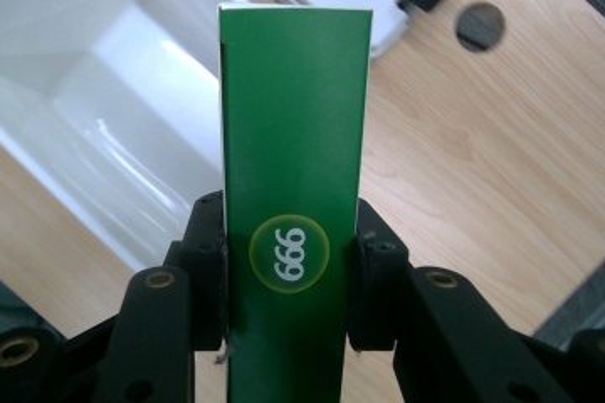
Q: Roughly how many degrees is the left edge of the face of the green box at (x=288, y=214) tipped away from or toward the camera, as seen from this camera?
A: toward the camera by 5°
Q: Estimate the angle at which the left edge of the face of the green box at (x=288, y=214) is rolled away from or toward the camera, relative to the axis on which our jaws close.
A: away from the camera by 2°
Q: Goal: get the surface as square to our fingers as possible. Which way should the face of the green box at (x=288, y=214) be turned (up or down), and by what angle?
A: turn it down by 4°
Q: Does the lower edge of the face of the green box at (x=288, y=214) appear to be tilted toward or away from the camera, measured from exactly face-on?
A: away from the camera
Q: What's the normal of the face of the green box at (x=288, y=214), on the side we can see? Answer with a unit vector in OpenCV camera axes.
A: x=0.12, y=0.24, z=-0.96
